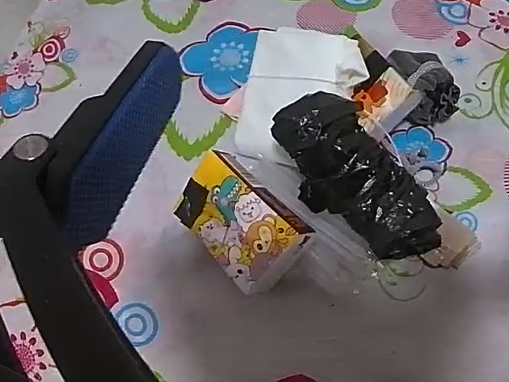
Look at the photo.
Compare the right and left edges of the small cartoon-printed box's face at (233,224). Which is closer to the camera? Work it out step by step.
Normal (right, down, forward): x=-0.60, y=0.02, z=-0.80
Result: Right
